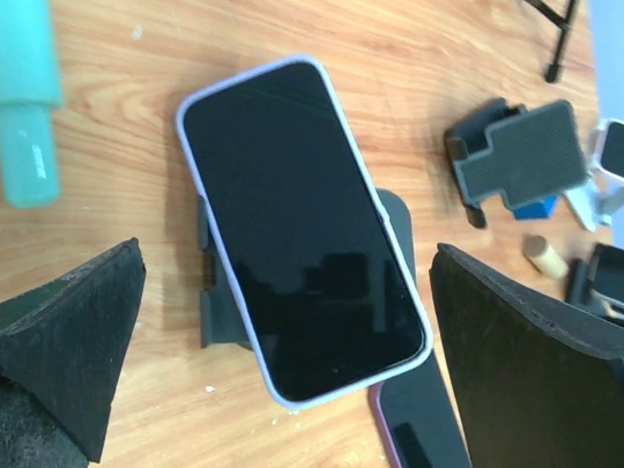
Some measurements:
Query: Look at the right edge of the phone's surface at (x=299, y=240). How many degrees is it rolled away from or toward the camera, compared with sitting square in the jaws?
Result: Toward by 5°.
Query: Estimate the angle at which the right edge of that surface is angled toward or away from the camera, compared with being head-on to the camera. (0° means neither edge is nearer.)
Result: Toward by 3°.
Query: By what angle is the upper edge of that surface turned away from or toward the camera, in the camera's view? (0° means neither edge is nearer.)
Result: Away by 4°.
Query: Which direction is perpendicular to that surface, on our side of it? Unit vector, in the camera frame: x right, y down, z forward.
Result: (-0.03, -0.08, -1.00)
